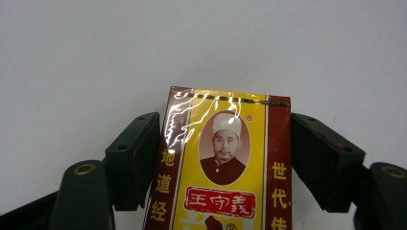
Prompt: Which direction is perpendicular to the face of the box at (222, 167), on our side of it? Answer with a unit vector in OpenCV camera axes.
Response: [-0.04, -0.35, -0.94]

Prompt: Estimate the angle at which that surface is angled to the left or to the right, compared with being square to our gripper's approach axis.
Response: 3 degrees left

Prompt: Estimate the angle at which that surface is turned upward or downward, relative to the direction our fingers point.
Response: 38 degrees up

